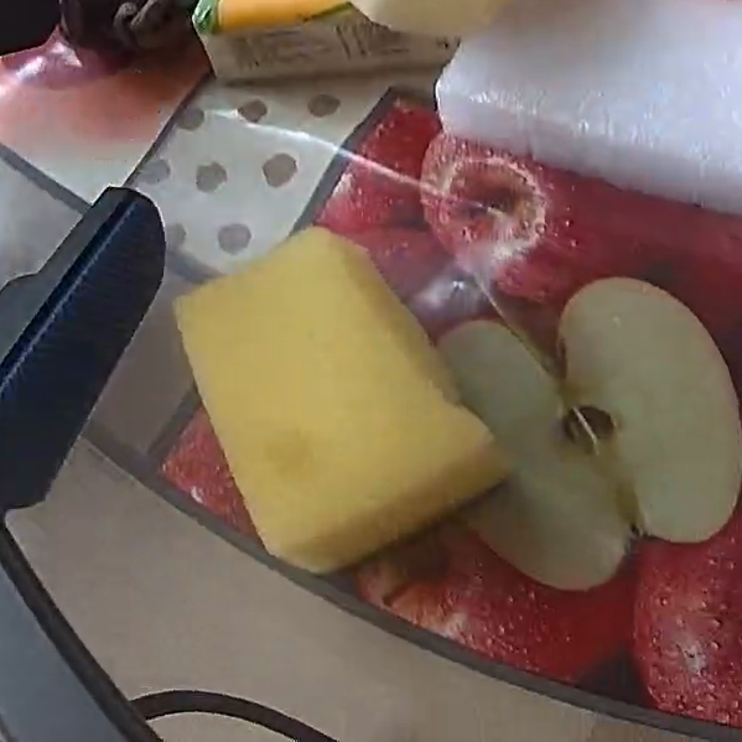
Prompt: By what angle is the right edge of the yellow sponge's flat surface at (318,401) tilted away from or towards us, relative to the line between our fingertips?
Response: towards us by 9°

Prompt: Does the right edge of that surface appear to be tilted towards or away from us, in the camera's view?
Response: towards us

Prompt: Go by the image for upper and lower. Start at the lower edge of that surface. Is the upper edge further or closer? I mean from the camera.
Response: further

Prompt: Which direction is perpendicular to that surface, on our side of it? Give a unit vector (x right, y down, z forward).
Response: [-0.27, -0.35, -0.89]

